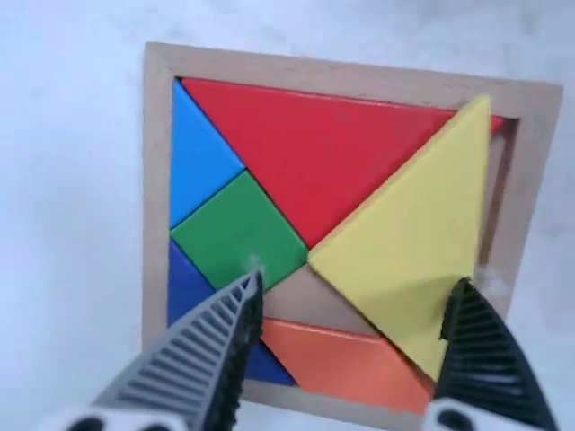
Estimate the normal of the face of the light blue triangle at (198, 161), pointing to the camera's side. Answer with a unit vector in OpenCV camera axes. [-0.19, 0.20, -0.96]
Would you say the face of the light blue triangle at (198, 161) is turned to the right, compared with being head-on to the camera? no
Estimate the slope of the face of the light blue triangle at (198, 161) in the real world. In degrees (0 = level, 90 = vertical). 2 degrees
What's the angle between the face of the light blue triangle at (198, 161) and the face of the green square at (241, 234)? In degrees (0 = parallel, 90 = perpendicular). 3 degrees
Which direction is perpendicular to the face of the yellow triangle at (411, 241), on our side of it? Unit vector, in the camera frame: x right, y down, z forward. [-0.04, 0.29, -0.96]
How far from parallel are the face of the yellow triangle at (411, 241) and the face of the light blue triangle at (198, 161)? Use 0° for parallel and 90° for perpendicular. 10 degrees
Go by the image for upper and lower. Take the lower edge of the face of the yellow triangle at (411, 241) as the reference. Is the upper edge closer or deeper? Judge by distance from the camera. closer
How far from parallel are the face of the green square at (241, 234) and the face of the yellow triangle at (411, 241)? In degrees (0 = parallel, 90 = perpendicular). 7 degrees
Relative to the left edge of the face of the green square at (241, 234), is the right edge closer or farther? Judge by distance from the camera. closer
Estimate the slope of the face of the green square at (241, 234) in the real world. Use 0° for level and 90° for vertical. 2 degrees
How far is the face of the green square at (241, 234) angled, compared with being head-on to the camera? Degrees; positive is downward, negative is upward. 16
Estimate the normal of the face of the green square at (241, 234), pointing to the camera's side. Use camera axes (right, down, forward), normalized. [-0.14, 0.23, -0.96]
